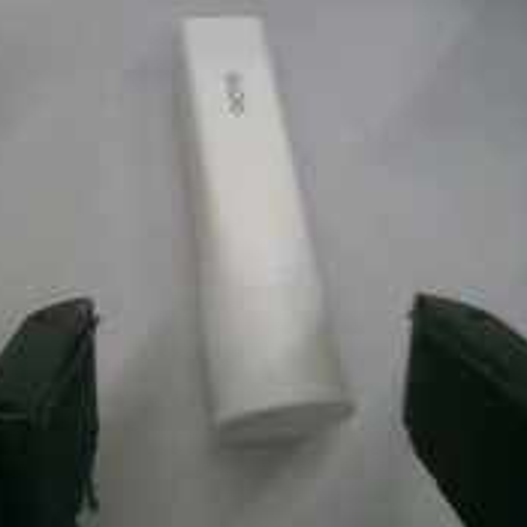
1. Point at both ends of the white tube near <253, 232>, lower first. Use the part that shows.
<288, 437> and <215, 14>
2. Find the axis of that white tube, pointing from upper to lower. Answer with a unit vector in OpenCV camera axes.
[0.15, 0.87, -0.47]
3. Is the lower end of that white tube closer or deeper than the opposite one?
closer
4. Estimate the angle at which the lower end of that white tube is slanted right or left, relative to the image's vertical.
right by 10 deg
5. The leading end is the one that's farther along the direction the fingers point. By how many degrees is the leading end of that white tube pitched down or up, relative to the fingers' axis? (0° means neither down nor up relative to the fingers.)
up by 47 deg
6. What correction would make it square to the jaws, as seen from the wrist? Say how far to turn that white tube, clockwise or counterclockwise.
turn it clockwise by 8 deg
